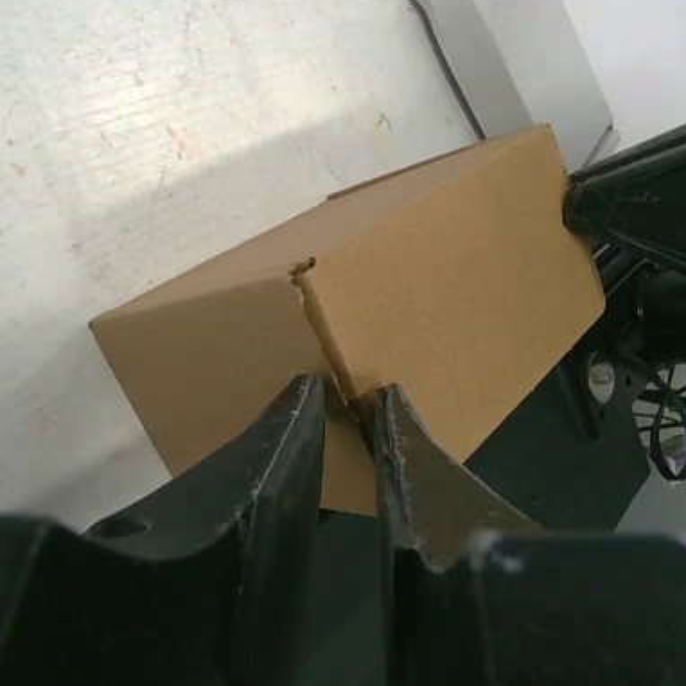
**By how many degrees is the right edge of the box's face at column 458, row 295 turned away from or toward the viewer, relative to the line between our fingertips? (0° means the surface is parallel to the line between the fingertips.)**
Away by 43°.

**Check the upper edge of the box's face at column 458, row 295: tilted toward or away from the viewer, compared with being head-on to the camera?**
Away.

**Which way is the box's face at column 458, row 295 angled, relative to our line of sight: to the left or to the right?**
Right.

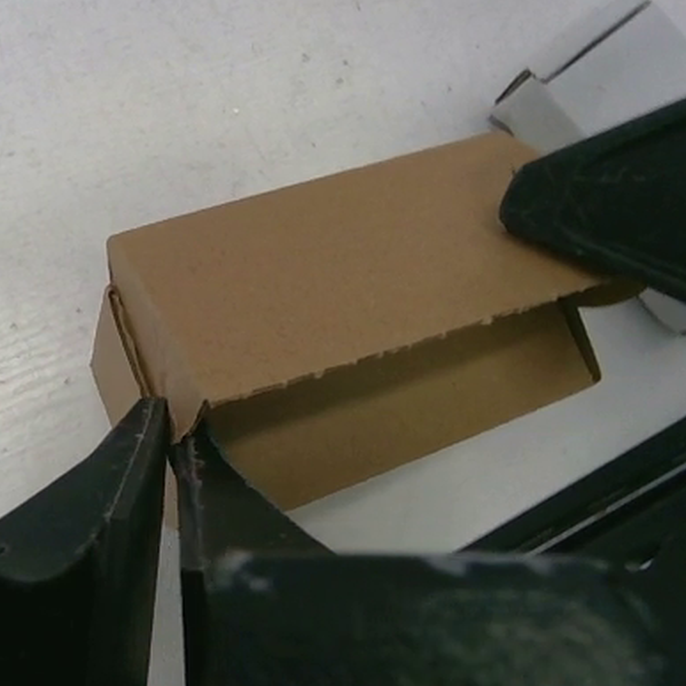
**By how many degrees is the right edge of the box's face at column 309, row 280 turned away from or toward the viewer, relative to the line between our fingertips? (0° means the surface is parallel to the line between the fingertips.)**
Toward by 3°.

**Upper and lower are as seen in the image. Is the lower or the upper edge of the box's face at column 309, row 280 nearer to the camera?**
Lower.

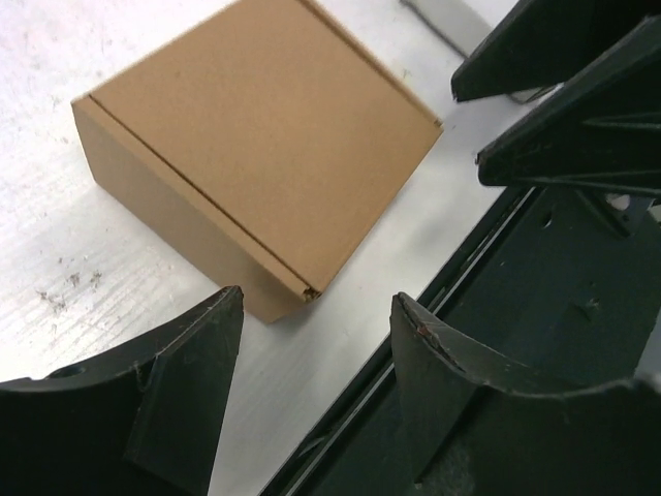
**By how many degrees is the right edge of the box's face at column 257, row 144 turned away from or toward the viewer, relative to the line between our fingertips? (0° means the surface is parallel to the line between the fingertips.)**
Away by 22°.

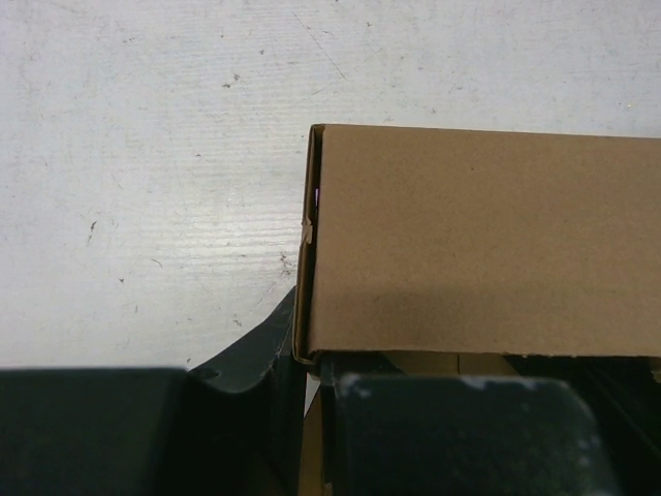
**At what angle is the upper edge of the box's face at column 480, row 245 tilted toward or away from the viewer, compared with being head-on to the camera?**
Away by 24°.

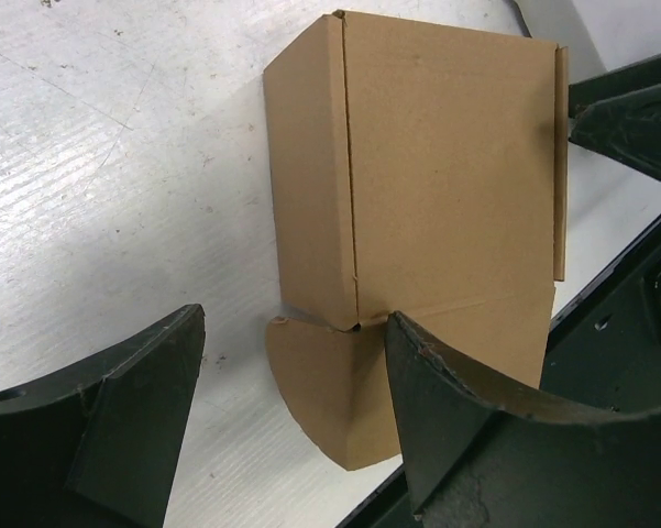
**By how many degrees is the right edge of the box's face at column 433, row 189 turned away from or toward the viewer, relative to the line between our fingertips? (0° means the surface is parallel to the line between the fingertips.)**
Away by 26°.

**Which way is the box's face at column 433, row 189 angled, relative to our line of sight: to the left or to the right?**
Right.

